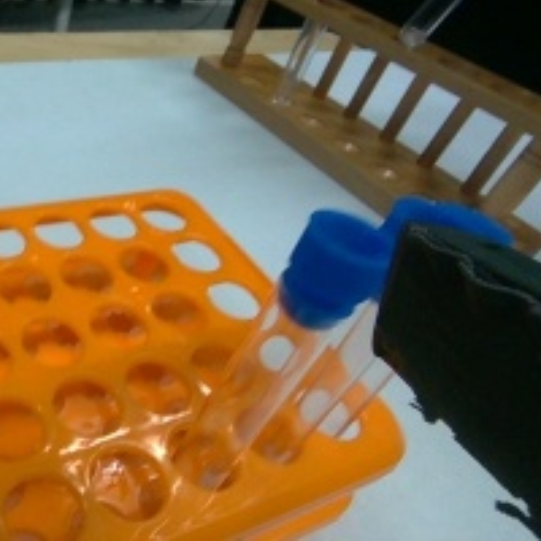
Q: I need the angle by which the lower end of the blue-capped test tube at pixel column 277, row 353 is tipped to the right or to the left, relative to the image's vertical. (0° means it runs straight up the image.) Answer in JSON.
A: {"direction": "left", "degrees": 35}
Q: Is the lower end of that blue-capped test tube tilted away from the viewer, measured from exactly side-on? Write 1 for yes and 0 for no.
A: 1
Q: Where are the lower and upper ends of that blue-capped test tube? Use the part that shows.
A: column 188, row 479 and column 367, row 223
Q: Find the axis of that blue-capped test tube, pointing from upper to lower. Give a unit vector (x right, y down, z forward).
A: x=-0.39, y=0.69, z=0.61
